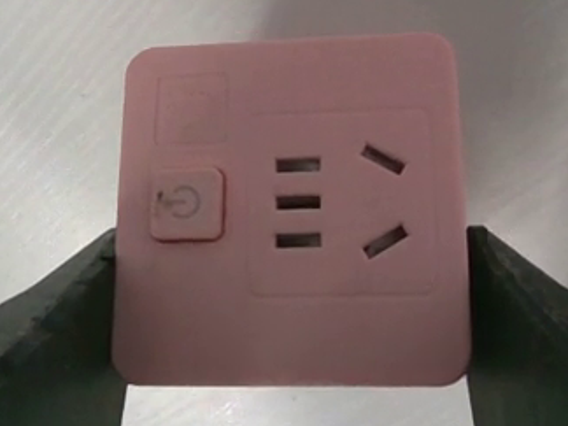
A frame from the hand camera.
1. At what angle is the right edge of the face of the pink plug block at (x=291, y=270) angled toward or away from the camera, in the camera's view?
Toward the camera by 8°.
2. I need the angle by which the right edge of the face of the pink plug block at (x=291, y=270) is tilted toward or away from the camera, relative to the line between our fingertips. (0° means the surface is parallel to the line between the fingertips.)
Toward the camera by 7°.
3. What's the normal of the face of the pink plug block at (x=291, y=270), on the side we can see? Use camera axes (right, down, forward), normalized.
x=-0.15, y=-0.17, z=-0.97
